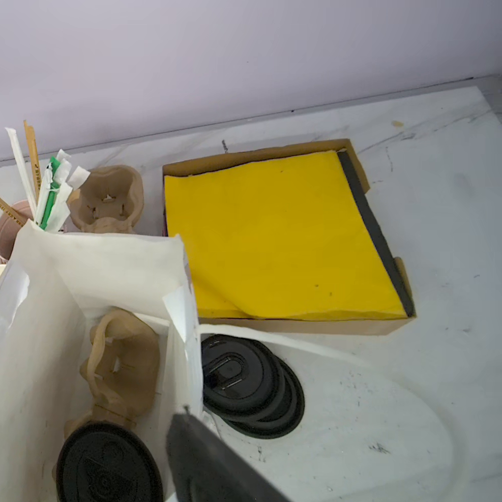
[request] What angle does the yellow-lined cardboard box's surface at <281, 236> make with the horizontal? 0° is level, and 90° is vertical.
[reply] 1°.
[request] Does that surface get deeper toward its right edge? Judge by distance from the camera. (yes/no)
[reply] Yes.
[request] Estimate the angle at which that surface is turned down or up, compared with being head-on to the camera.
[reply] Up by 29°.
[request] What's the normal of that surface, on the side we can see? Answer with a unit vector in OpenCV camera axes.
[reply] x=0.15, y=-0.45, z=-0.88
